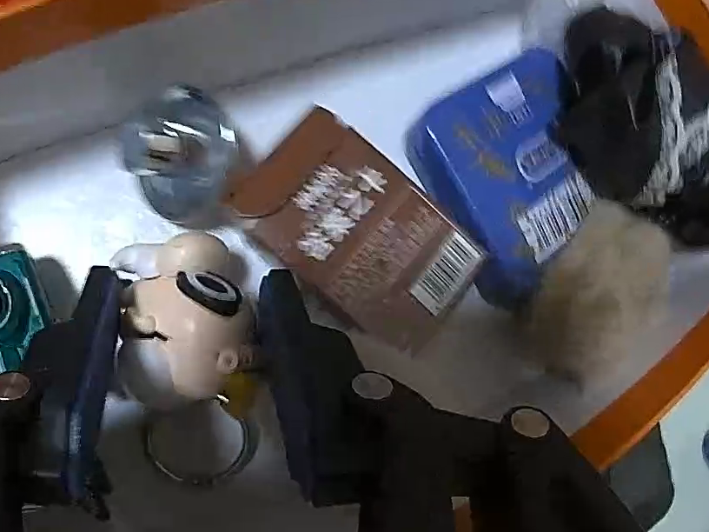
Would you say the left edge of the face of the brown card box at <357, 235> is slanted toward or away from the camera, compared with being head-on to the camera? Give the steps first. Normal (right, down, forward): [0.29, -0.09, -0.95]
Result: Toward the camera.
